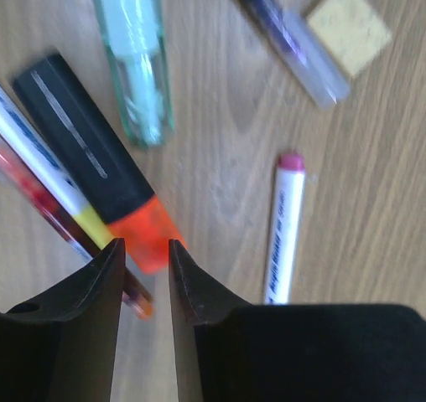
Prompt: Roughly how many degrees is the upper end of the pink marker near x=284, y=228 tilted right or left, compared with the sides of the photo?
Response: 6° right

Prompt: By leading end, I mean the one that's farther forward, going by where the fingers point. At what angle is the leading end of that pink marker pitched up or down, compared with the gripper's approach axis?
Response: 61° up

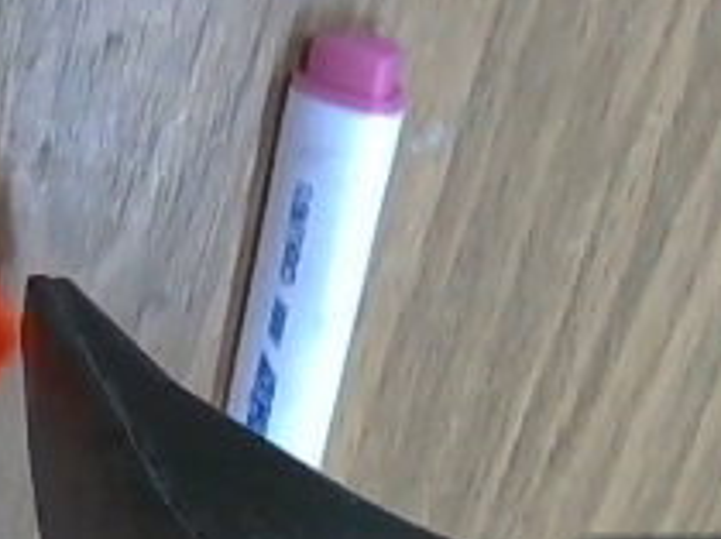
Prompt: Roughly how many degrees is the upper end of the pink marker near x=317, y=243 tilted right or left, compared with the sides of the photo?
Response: 12° right

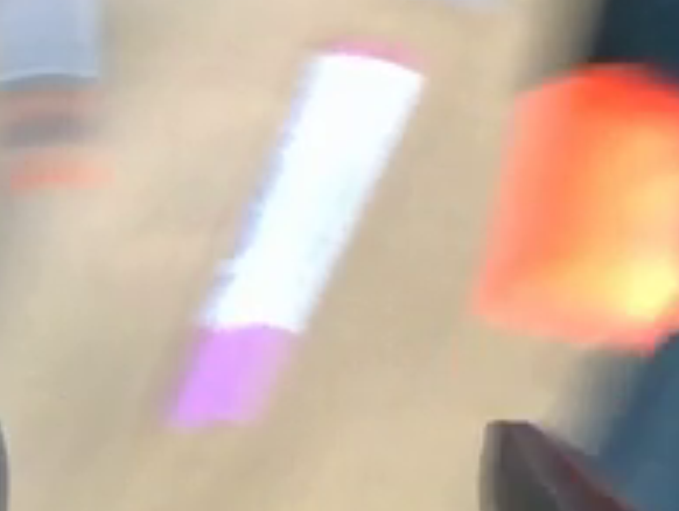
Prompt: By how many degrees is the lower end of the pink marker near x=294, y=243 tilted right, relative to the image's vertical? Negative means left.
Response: -26

